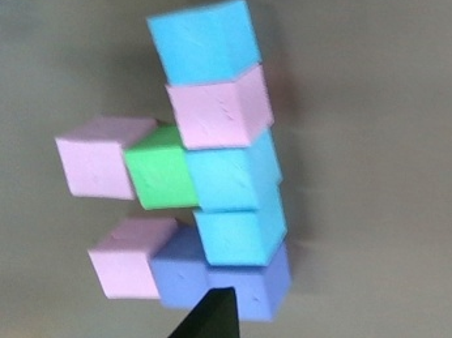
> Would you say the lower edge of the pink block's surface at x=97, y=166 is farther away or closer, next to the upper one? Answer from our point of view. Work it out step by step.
Normal (right, down, forward): [-0.43, 0.40, -0.81]
Result: farther away
